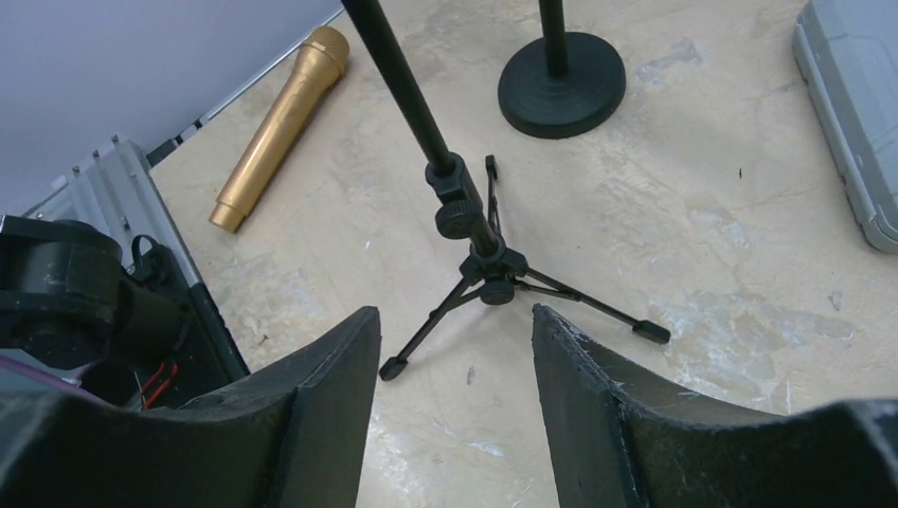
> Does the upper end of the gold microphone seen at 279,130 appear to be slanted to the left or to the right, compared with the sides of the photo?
to the right
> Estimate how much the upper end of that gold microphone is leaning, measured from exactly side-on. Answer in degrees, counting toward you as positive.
-15
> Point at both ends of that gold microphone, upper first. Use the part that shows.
340,32 and 221,227
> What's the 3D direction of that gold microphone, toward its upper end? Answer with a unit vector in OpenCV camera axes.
[0.43, -0.88, 0.20]
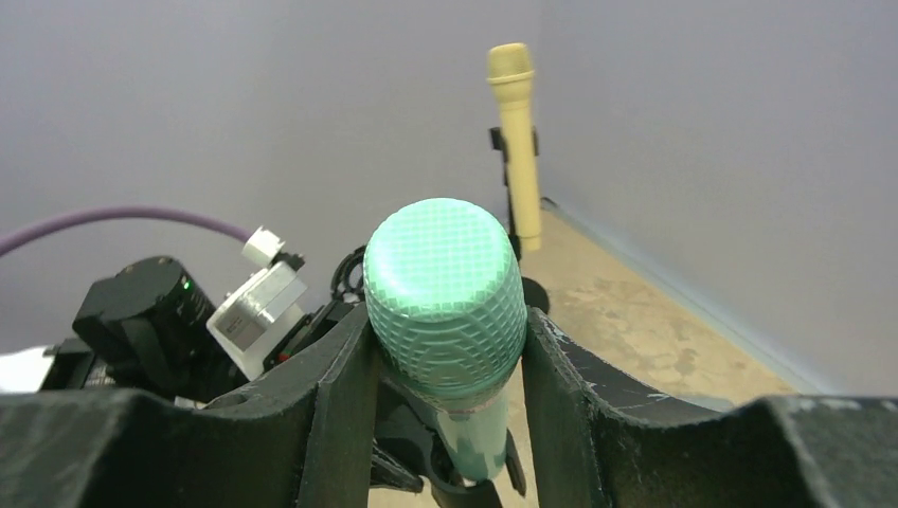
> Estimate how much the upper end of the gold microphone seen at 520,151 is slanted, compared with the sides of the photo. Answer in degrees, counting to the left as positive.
6
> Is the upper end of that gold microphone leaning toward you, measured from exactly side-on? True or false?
true
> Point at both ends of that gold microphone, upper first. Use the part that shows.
508,44 and 531,250
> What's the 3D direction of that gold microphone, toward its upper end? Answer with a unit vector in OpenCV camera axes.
[-0.18, -0.88, -0.44]
